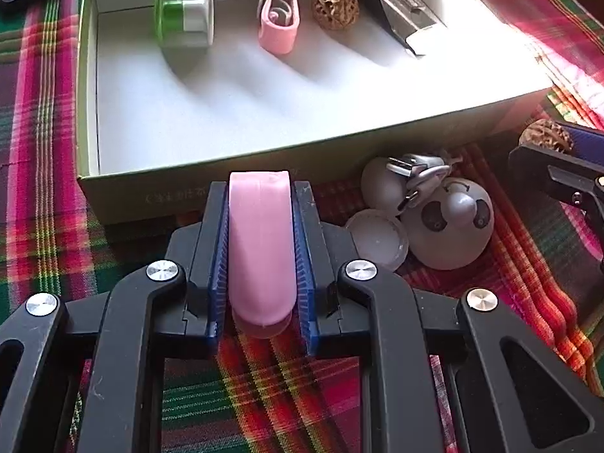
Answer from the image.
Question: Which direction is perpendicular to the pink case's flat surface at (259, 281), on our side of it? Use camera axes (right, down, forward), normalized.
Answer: [0.24, -0.24, -0.94]

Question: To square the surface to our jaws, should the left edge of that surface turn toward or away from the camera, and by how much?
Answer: turn it away from the camera by 7 degrees

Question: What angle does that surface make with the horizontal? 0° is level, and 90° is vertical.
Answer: 10 degrees

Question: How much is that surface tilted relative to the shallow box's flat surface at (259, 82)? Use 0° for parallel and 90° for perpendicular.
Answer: 9 degrees

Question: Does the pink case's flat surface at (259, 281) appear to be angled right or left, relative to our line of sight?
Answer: right

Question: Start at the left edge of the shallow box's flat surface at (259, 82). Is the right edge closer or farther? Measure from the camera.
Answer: farther

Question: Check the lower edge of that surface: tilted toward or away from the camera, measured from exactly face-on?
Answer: toward

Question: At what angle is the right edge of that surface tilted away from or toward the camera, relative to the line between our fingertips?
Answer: away by 5 degrees

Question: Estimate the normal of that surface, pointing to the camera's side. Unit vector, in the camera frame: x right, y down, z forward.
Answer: [0.20, -0.39, -0.90]

